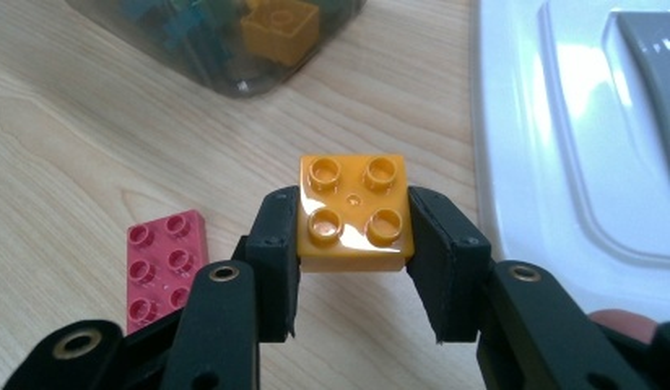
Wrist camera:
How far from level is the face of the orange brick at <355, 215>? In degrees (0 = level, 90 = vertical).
4 degrees

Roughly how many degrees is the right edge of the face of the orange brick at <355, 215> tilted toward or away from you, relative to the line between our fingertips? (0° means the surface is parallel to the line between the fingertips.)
Toward me by 1 degree

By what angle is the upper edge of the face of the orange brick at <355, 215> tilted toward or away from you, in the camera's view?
Away from me by 25 degrees

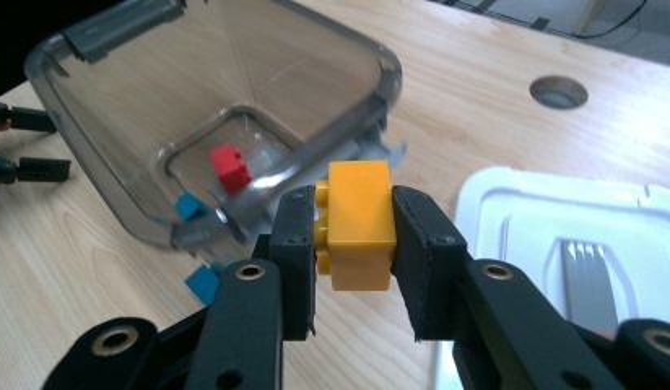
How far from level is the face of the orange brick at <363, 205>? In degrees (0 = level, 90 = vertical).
8 degrees

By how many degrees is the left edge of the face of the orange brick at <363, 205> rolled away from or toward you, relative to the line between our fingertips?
Away from me by 2 degrees

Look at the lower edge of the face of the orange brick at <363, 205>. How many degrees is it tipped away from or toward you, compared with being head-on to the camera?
Toward me by 38 degrees

